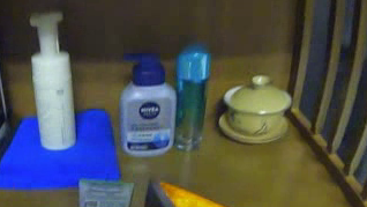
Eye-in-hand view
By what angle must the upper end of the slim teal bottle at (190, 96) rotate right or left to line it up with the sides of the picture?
turn it left by 3°
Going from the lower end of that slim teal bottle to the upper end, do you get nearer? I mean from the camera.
yes
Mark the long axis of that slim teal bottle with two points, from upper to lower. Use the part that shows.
(192, 43) and (186, 150)
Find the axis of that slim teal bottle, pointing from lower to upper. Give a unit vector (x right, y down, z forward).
[0.03, -0.88, -0.47]
